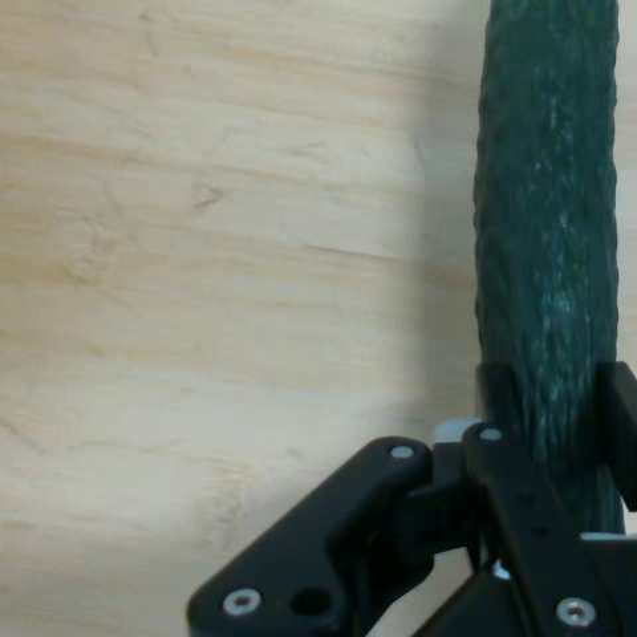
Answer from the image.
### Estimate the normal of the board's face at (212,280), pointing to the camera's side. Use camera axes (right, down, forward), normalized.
x=-0.03, y=-0.37, z=-0.93

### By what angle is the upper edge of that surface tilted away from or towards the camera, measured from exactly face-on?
25° away from the camera.

